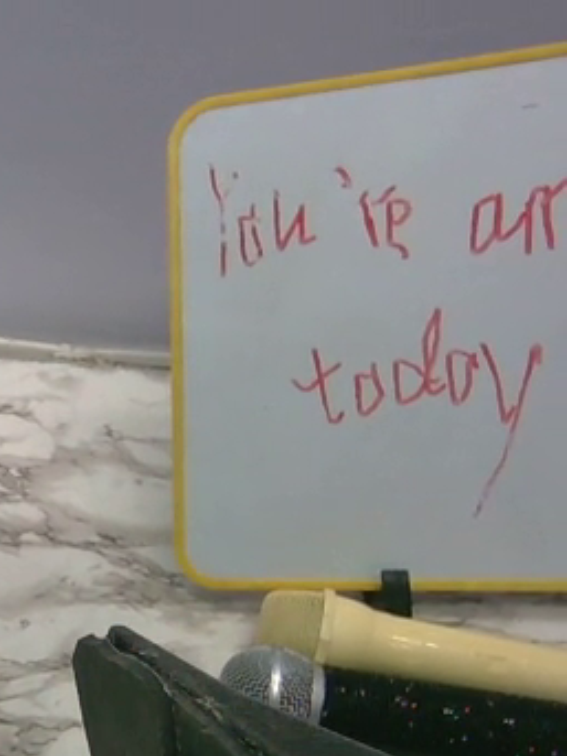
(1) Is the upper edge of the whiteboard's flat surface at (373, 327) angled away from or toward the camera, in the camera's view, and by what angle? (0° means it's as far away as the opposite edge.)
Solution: Away from the camera by 4°
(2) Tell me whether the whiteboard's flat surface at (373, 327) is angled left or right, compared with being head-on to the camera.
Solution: Right
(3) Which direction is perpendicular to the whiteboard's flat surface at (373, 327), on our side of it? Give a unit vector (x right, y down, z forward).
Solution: (0.14, -0.02, -0.99)
